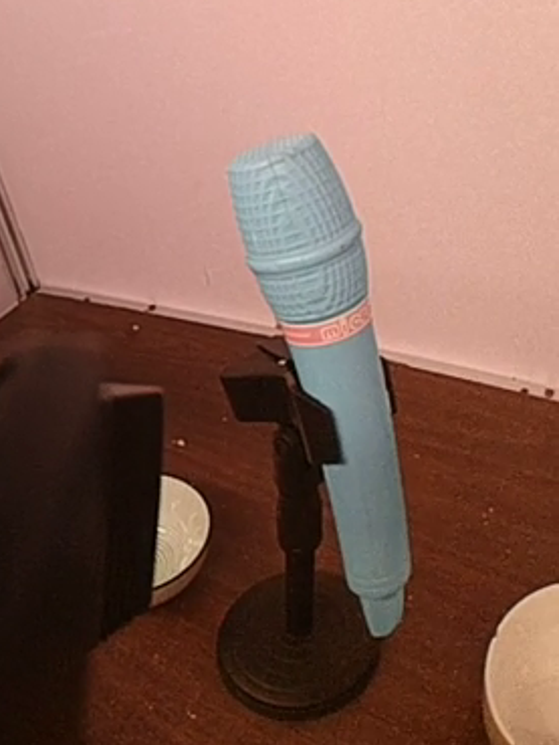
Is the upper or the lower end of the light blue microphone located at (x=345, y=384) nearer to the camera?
Upper
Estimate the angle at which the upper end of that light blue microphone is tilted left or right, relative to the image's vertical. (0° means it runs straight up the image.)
14° left
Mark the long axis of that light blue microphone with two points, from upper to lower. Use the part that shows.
(x=268, y=144) and (x=388, y=634)
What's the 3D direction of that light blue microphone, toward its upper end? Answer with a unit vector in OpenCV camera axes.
[-0.27, -0.84, -0.47]
